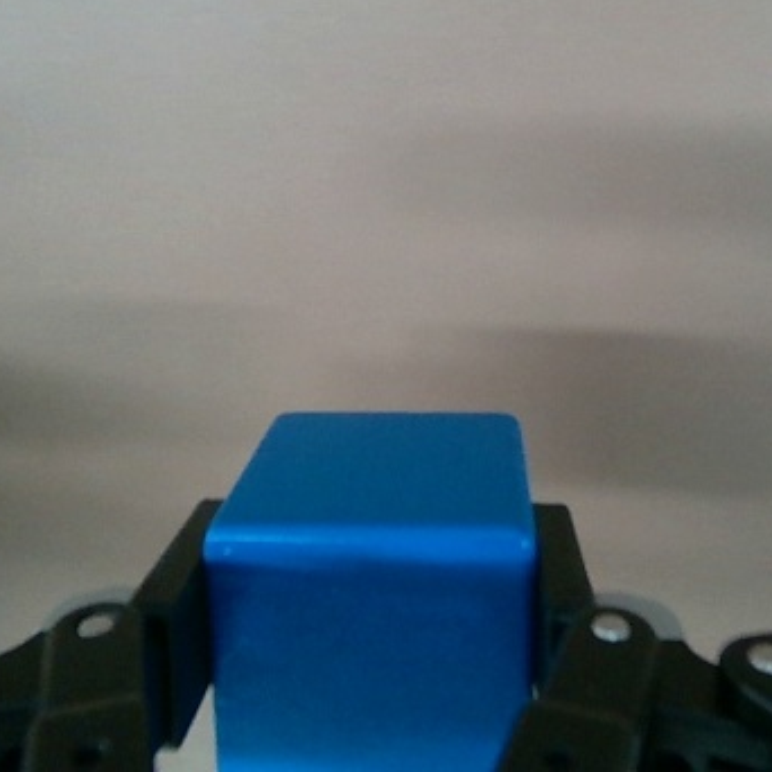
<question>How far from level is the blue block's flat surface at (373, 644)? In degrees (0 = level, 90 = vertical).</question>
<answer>5 degrees</answer>
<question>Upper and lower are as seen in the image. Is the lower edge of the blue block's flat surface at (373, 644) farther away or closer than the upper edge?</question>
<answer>farther away</answer>
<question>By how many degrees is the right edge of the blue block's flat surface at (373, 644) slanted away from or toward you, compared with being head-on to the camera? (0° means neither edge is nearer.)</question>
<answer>toward by 6 degrees</answer>
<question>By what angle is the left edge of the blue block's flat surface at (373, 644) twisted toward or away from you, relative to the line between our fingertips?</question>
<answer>away by 2 degrees</answer>
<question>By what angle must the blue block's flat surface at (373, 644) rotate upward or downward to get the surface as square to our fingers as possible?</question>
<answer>turn it up by 1 degree</answer>
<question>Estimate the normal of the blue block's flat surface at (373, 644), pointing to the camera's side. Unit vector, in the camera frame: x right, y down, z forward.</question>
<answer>[-0.09, 0.30, -0.95]</answer>
